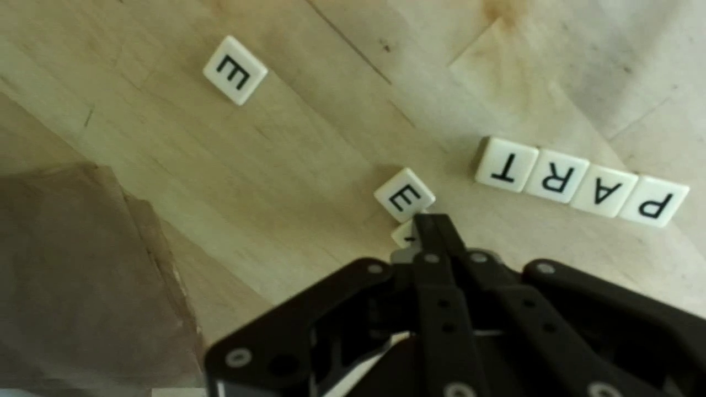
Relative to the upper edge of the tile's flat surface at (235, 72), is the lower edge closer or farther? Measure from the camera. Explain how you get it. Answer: Normal (right, down, forward): [-0.14, 0.42, -0.89]
Result: Farther.
